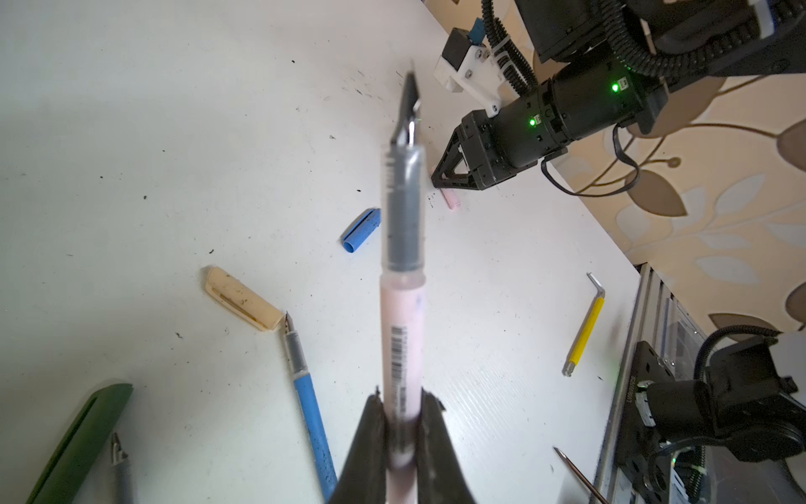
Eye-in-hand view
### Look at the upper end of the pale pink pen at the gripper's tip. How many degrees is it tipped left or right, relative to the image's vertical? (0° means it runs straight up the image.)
Right by 1°.

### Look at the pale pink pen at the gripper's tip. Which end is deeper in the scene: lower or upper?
The lower end.

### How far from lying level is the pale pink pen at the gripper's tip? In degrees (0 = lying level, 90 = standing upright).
38°.

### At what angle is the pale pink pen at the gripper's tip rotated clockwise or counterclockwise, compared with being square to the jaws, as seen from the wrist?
Clockwise by 1°.

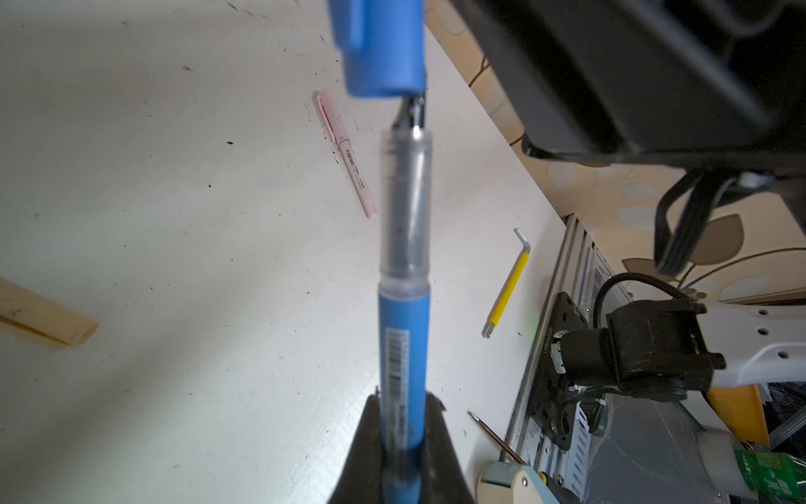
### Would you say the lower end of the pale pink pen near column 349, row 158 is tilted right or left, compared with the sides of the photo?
Right.

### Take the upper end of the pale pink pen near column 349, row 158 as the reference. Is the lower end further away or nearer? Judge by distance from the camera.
Nearer.

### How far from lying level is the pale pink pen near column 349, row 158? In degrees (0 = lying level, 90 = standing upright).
1°.

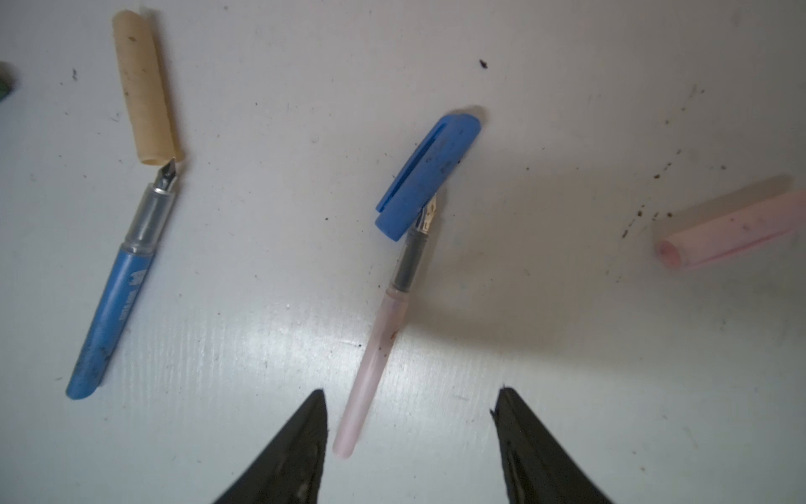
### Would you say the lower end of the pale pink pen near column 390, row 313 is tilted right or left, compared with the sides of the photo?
Left.

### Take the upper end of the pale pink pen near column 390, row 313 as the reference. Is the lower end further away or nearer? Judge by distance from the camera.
Further away.

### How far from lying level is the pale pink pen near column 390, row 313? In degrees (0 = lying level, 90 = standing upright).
4°.

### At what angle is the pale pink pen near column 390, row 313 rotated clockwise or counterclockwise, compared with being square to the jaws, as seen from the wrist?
Clockwise by 21°.

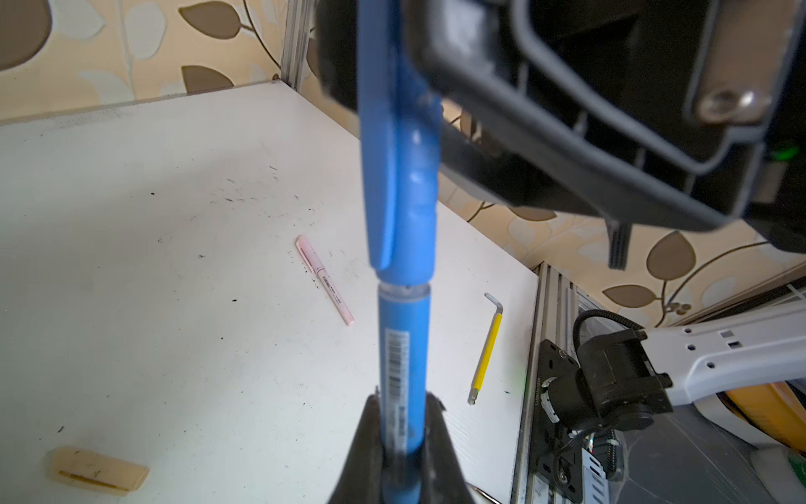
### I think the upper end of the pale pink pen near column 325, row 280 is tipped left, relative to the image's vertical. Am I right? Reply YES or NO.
YES

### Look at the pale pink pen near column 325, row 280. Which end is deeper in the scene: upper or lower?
The upper end.

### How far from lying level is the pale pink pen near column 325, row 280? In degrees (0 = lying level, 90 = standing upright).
2°.

